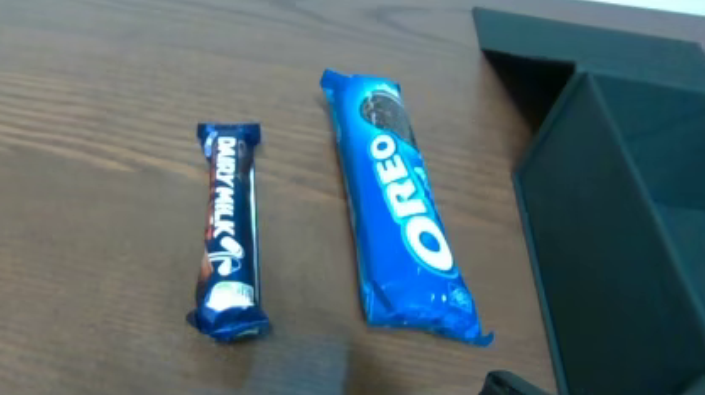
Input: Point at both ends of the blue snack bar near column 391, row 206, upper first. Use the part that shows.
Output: column 355, row 61 and column 428, row 356
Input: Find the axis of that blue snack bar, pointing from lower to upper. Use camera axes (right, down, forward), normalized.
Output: (-0.15, -0.77, 0.62)
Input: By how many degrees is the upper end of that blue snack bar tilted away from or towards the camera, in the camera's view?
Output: away by 40 degrees
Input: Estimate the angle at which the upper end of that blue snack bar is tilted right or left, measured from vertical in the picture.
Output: left by 14 degrees
